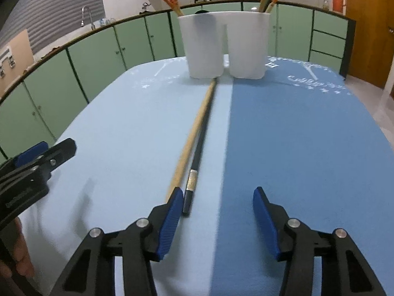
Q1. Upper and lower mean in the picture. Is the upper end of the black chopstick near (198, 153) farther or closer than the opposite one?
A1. Farther

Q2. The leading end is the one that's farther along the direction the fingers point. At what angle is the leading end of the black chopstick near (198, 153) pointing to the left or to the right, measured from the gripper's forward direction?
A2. Right by 6 degrees

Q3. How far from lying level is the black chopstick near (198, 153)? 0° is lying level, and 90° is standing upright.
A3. 1 degree

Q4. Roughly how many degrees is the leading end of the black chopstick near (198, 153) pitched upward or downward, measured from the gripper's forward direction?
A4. Up by 33 degrees

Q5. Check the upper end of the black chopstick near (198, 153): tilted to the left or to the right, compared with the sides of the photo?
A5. Right

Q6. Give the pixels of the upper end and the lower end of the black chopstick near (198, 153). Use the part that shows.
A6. (213, 91) and (184, 216)

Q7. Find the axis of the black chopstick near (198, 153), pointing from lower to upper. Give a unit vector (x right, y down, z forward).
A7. (0.18, -0.72, 0.67)

